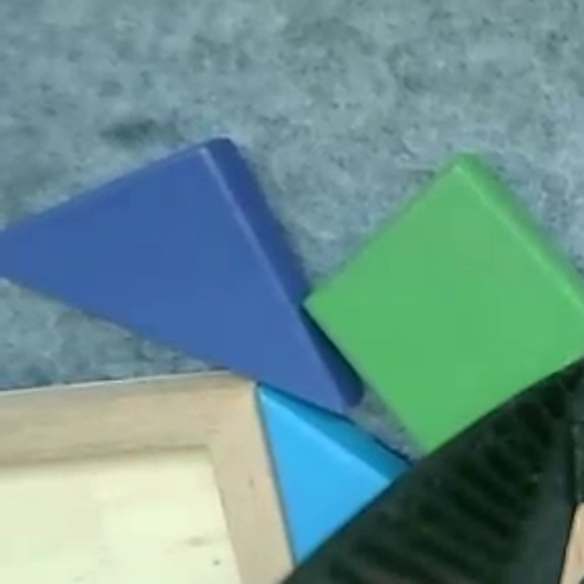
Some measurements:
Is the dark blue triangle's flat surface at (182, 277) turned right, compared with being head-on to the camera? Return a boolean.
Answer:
False
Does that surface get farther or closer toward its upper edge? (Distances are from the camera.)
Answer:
Closer.
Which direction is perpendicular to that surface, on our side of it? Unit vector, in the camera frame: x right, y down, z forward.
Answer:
(-0.43, 0.30, -0.85)
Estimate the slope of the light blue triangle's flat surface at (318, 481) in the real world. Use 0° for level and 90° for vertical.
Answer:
1 deg.
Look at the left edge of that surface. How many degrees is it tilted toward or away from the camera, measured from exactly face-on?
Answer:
26 deg away.
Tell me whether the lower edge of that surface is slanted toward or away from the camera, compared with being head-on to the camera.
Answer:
Away.
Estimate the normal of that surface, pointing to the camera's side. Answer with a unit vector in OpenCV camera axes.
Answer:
(-0.43, 0.30, -0.85)
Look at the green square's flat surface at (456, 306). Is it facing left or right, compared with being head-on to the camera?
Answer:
Left.
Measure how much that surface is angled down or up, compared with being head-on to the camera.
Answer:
9 deg down.
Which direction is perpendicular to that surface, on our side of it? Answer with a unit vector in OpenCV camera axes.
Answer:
(-0.51, 0.13, -0.85)
